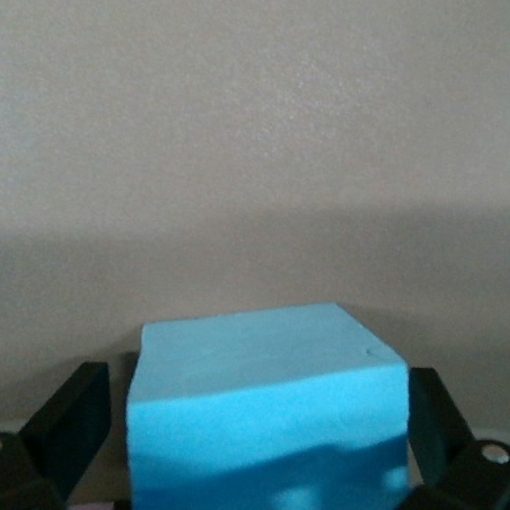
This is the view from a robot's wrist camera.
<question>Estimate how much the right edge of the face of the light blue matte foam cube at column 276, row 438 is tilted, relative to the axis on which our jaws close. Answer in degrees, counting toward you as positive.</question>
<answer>-14</answer>
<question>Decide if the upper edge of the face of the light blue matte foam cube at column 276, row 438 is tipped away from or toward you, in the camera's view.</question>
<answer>Toward.</answer>
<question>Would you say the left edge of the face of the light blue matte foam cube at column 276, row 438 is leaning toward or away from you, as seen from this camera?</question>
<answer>Toward.</answer>
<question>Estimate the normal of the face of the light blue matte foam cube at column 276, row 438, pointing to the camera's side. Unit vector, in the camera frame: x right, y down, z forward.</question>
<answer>(0.16, 0.15, -0.98)</answer>
